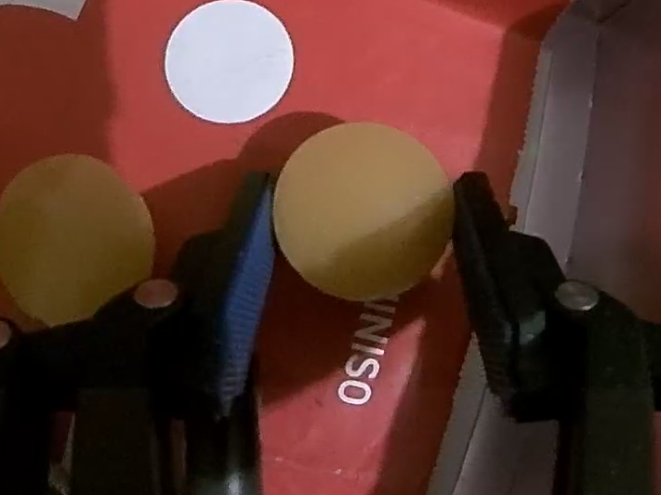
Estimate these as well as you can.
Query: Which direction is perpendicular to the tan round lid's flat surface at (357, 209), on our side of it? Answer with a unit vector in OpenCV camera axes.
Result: x=-0.08, y=-0.10, z=-0.99
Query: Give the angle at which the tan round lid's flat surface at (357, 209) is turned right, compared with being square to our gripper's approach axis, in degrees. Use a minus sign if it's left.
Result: -3
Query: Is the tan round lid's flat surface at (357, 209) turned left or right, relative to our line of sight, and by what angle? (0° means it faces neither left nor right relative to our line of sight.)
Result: 2° left
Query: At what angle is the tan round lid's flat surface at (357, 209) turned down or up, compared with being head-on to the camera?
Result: 10° up
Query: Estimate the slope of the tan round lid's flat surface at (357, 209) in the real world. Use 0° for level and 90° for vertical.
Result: 12°
